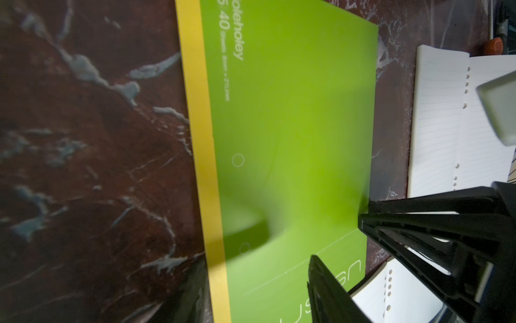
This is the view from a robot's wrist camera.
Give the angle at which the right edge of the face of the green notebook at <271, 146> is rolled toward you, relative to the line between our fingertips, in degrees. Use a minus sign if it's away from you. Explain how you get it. Normal (right, down, forward): [0.50, 0.13, -0.85]
Line between the fingertips: [1.00, 0.00, 0.00]
Result: -30
